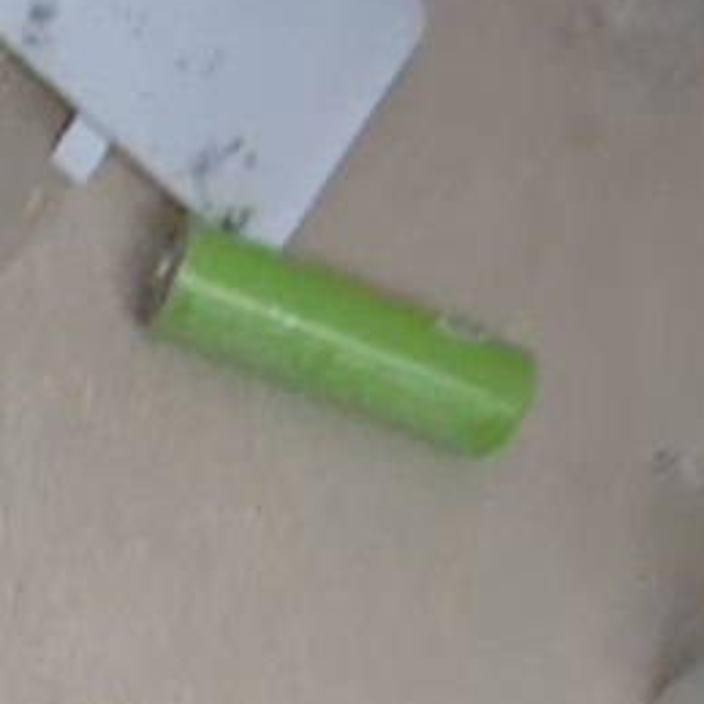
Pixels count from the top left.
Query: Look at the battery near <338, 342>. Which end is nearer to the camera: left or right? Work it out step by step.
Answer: Ends: right <524, 414>; left <156, 272>
Axis, left to right (right, down, forward): (0.88, 0.36, 0.30)
Result: Left.
